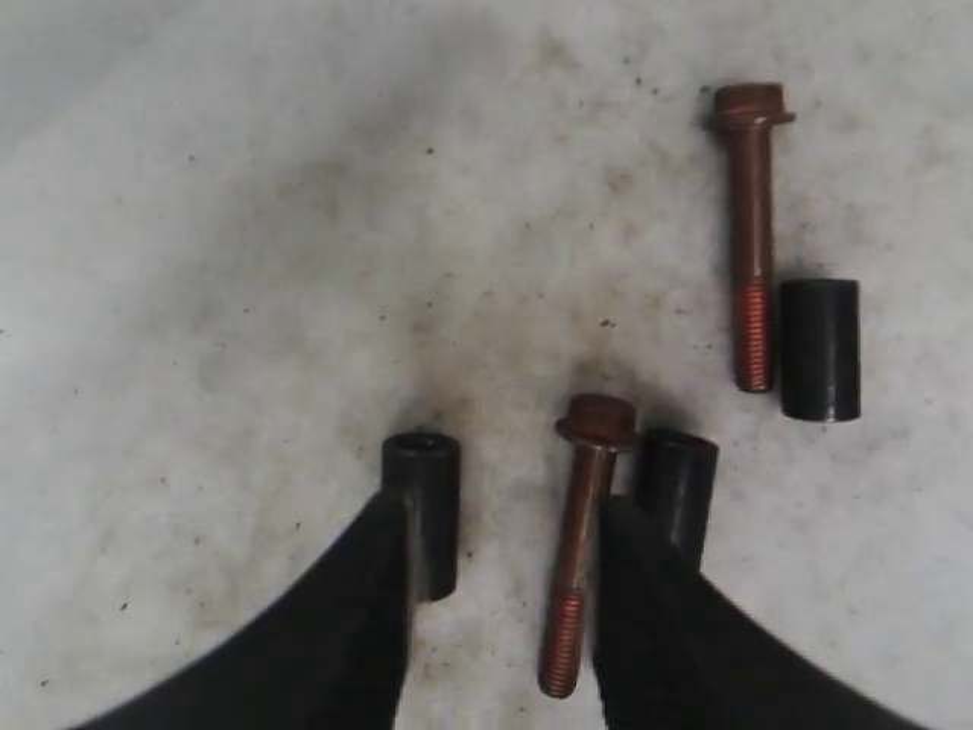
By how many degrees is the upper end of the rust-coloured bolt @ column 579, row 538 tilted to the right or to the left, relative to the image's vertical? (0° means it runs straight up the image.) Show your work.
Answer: Ends: upper column 605, row 396; lower column 550, row 696
Result: right by 10°
